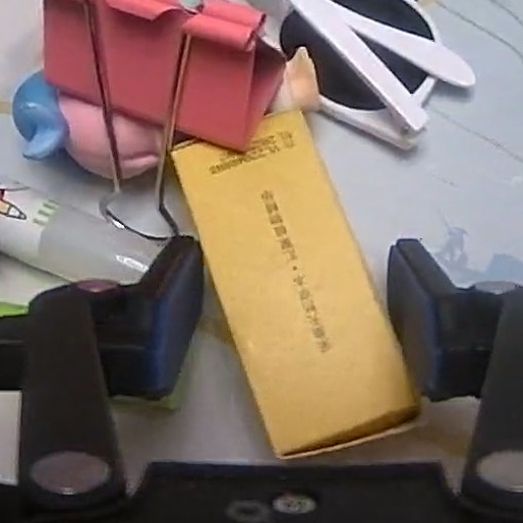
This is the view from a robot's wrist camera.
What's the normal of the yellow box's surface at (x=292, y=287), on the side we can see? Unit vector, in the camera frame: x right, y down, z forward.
[-0.08, -0.30, -0.95]
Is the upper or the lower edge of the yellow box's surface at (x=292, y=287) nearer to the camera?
Lower.
